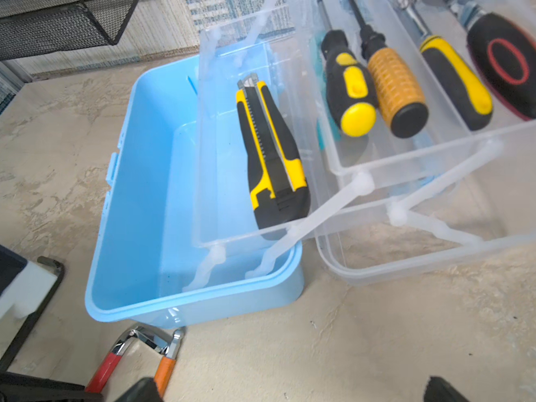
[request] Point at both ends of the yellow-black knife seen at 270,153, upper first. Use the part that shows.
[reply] 247,75 and 290,221
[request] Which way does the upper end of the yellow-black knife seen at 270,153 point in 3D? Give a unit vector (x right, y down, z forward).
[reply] x=-0.20, y=-0.73, z=0.66
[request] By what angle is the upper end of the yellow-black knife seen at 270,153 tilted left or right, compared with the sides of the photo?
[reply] Left by 17 degrees
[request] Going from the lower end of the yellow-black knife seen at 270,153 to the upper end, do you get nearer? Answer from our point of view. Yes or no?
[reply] No
